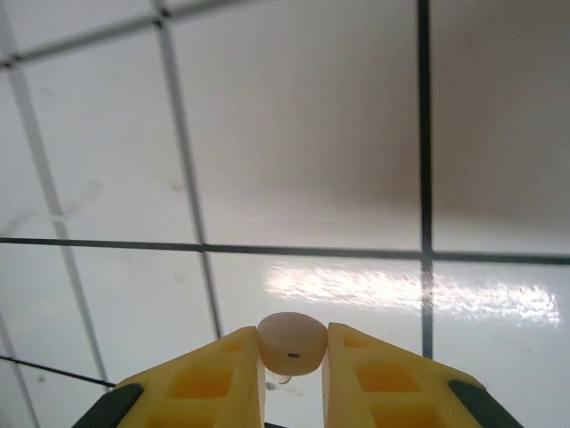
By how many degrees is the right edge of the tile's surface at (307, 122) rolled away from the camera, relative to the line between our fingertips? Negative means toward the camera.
-22
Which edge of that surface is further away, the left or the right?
left
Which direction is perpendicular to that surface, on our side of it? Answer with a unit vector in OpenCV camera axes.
x=-0.38, y=0.27, z=-0.89
